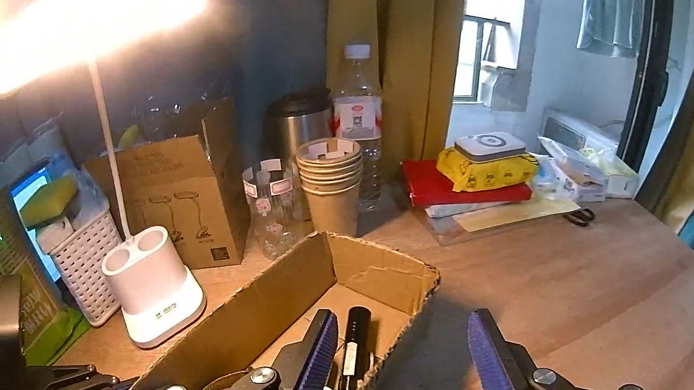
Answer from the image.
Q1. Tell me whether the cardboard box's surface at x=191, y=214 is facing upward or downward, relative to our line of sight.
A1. down

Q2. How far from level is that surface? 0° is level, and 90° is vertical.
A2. 89°

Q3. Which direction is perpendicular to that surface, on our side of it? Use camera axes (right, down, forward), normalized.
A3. (0.12, 0.48, -0.87)

